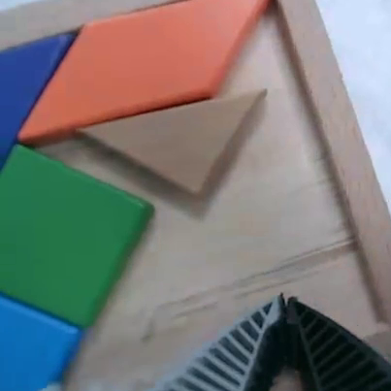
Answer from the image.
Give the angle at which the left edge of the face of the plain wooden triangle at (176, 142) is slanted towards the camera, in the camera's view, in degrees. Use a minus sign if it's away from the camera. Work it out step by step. Normal (right, down, forward): x=-0.14, y=-0.10, z=-0.99
Result: -10
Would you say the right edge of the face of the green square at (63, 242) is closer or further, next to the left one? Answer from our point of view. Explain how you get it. Normal (right, down, forward): x=-0.17, y=-0.08, z=-0.98
Result: closer
